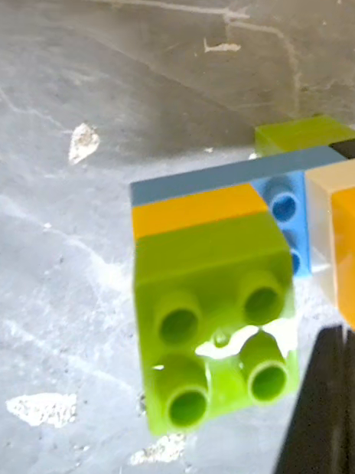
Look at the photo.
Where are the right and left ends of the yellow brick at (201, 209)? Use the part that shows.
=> (265, 195) and (132, 223)
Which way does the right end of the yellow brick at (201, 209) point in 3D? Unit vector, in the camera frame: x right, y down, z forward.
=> [0.98, -0.17, 0.03]
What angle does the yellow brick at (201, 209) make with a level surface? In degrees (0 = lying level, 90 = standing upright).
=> 3 degrees
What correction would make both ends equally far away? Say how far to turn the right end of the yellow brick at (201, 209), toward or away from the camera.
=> turn it toward the camera by 5 degrees
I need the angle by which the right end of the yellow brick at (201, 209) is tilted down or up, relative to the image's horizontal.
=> up by 12 degrees
